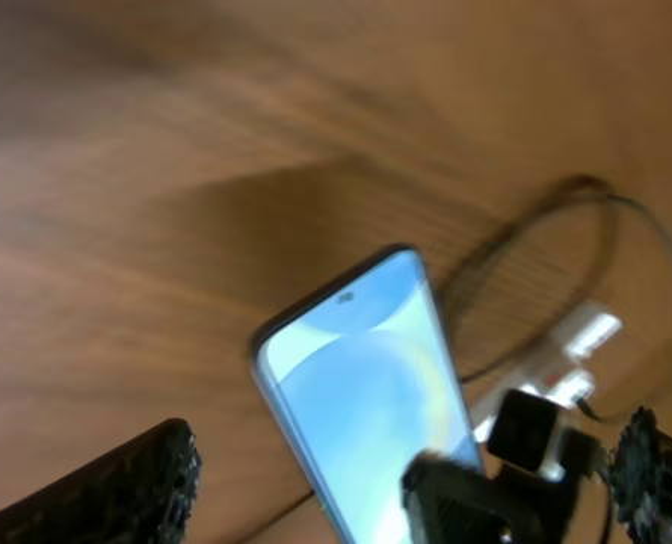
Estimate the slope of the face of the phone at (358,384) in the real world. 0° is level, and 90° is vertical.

32 degrees

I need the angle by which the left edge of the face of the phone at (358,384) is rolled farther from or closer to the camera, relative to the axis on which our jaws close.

39 degrees closer

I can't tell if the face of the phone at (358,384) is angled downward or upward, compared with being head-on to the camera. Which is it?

down

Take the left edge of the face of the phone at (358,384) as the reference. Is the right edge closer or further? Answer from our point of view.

further

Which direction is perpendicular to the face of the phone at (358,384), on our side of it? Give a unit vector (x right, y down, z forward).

(0.49, 0.17, -0.85)

